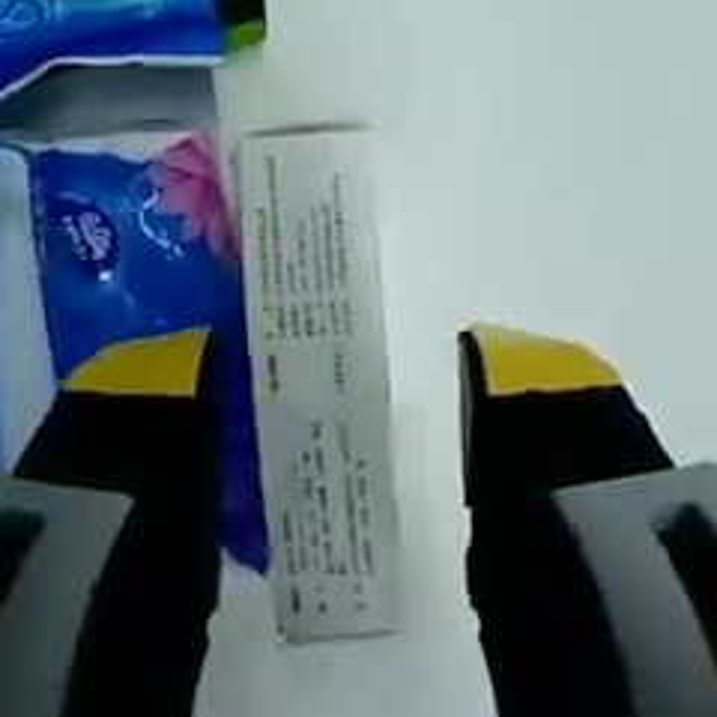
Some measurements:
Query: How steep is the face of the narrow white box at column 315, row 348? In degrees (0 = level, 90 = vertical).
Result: 2°
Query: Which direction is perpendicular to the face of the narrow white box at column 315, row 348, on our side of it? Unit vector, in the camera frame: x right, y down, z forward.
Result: x=0.04, y=0.10, z=-0.99
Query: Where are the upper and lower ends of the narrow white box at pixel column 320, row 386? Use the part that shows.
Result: column 302, row 125 and column 343, row 640
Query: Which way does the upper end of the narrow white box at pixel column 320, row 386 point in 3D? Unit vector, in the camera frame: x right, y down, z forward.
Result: x=-0.08, y=-0.99, z=-0.11
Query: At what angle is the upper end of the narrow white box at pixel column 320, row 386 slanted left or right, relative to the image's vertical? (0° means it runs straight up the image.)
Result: left by 5°
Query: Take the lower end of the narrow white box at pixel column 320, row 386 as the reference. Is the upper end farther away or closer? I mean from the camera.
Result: closer
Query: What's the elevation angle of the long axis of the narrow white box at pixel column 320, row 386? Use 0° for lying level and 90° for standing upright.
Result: 0°
